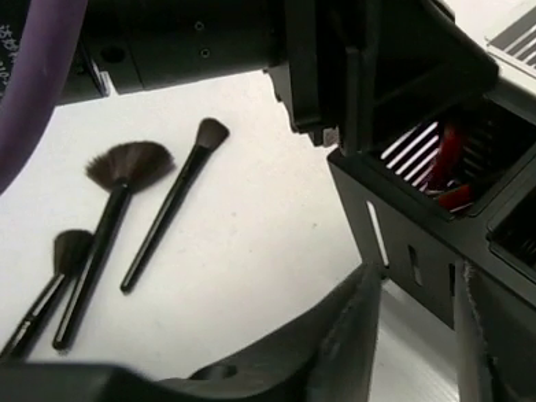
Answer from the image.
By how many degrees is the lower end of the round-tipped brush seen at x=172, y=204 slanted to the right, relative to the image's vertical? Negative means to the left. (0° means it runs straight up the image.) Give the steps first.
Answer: Ends: lower x=123, y=292; upper x=218, y=121
Result: -29
